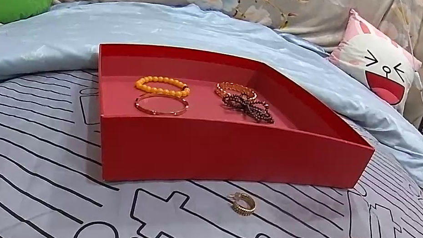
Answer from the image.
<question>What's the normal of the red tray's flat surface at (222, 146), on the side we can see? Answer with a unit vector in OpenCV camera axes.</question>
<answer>(0.31, 0.48, -0.82)</answer>
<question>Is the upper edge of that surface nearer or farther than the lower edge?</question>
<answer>nearer</answer>
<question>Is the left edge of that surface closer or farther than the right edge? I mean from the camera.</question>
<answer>closer</answer>
